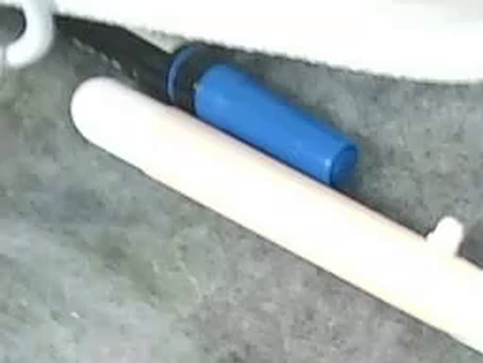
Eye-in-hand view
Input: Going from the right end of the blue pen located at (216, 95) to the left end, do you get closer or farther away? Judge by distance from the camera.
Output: farther away
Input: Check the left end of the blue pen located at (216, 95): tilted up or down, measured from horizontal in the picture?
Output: up
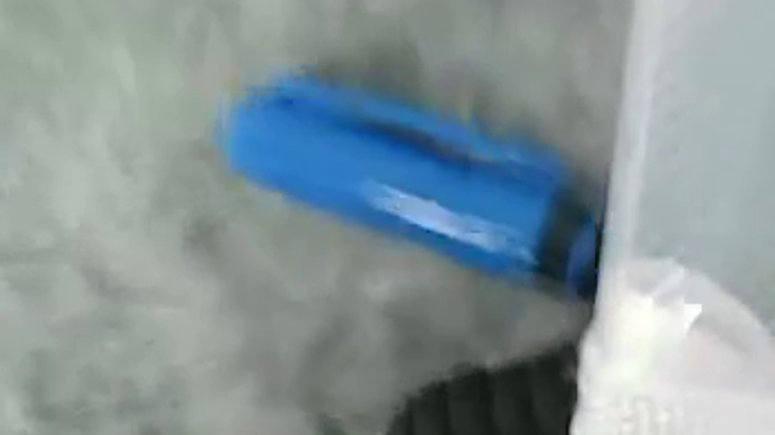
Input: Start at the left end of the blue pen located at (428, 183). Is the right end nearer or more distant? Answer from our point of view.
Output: nearer
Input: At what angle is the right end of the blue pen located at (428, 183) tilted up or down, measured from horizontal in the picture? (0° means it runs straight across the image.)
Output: down by 20°
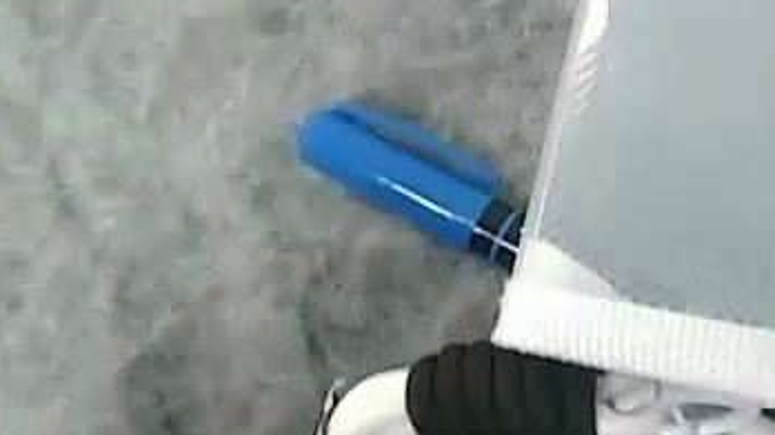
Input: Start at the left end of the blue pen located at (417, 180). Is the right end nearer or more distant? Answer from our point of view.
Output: nearer
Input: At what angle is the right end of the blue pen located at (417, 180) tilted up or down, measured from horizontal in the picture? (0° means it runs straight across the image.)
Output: down by 30°
